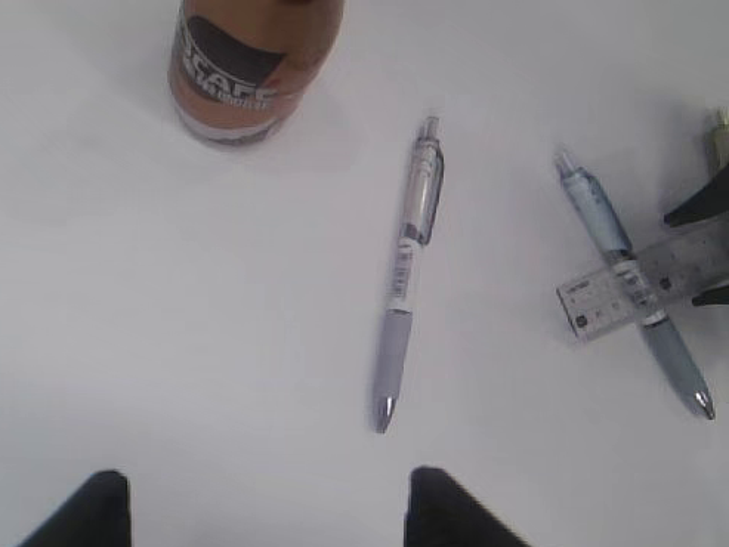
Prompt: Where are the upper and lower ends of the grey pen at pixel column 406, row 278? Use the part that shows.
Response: column 436, row 117 and column 378, row 432

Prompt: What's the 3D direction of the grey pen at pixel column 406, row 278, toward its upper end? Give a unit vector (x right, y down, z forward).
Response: (0.17, -0.95, 0.25)

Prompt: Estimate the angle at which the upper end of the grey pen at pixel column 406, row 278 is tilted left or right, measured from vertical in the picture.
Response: 10° right

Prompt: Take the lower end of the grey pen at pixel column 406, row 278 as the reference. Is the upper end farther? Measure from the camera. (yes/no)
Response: yes

